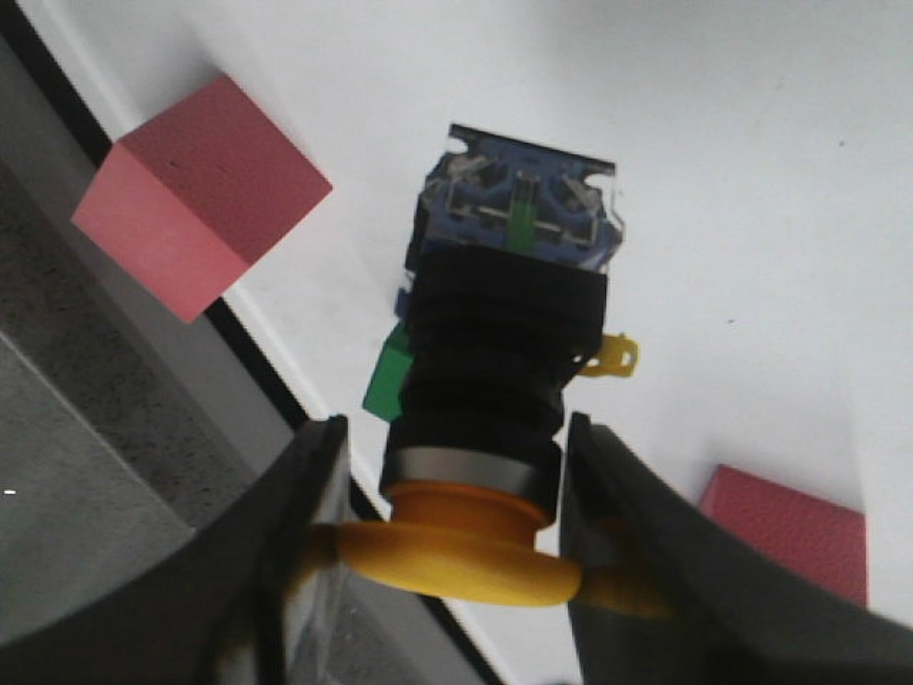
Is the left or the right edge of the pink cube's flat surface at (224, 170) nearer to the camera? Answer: The left edge.
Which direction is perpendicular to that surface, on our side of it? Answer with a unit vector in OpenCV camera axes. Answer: [0.67, -0.30, -0.68]
